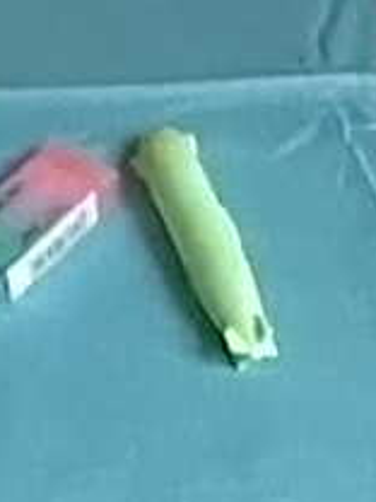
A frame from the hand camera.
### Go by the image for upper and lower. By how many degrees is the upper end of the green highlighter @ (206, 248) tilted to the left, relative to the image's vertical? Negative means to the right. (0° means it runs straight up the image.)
24

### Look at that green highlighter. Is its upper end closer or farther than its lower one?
Farther.

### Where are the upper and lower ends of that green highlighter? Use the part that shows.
(152, 129) and (257, 368)

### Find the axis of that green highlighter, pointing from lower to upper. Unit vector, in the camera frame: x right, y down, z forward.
x=-0.32, y=-0.74, z=0.59

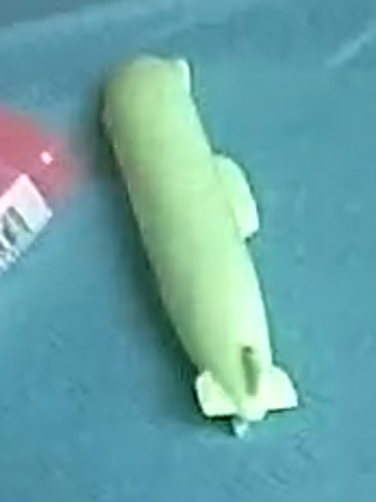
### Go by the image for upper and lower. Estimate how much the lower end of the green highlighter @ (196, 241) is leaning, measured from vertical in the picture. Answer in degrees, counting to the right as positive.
18

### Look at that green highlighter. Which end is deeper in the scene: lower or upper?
The upper end.

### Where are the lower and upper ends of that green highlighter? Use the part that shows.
(259, 426) and (136, 57)

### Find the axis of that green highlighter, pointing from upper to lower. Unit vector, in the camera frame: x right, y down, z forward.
x=0.25, y=0.74, z=-0.63

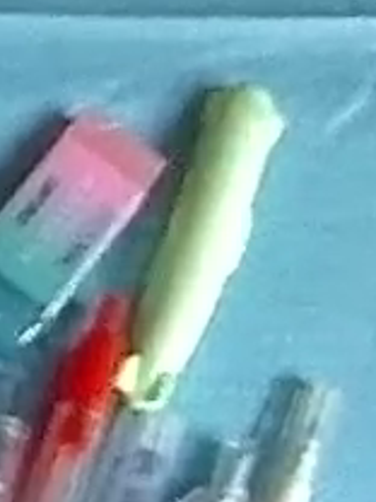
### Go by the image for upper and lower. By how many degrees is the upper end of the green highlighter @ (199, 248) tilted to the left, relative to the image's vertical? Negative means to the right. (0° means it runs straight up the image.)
-20

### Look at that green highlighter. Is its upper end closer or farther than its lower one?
Farther.

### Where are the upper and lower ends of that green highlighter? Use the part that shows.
(254, 86) and (136, 406)

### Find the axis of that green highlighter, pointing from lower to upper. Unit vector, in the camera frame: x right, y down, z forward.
x=0.33, y=-0.84, z=0.43

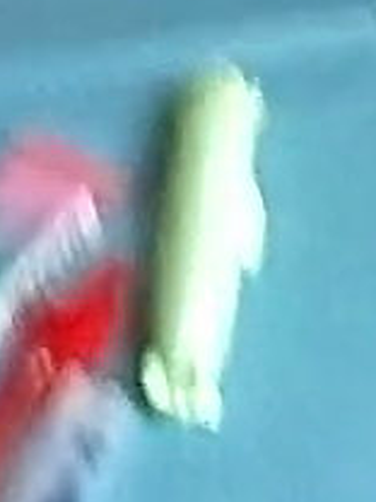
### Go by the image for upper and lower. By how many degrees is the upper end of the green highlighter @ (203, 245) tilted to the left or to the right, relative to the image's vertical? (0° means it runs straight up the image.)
To the right by 7°.

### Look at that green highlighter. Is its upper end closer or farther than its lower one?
Farther.

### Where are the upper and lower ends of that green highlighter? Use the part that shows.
(223, 67) and (181, 424)

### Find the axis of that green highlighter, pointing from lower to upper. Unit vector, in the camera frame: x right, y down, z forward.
x=0.11, y=-0.82, z=0.56

